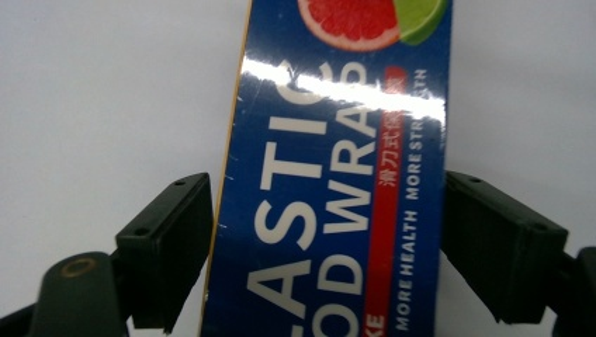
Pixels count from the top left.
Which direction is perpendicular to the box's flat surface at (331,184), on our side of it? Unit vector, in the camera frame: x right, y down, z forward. [-0.10, -0.12, -0.99]
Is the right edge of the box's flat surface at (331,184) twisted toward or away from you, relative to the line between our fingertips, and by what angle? toward me by 6 deg
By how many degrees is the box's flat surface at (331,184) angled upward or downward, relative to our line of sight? upward by 4 deg
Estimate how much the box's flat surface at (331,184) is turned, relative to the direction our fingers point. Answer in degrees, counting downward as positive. -25
